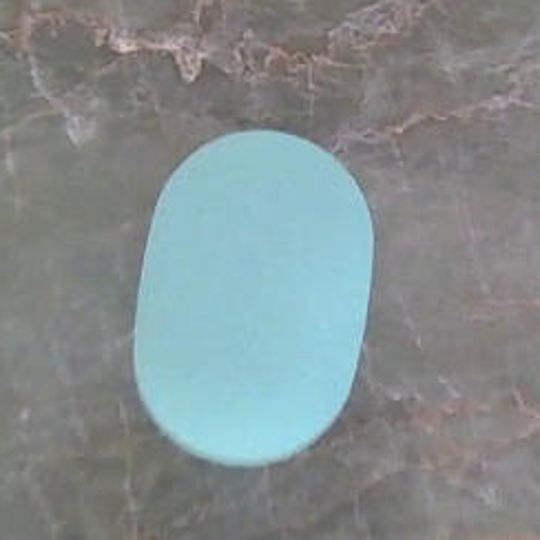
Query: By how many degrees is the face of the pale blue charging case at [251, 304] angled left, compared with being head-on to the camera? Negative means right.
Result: -2
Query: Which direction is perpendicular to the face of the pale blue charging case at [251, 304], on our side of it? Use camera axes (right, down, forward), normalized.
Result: x=0.06, y=-0.03, z=-1.00
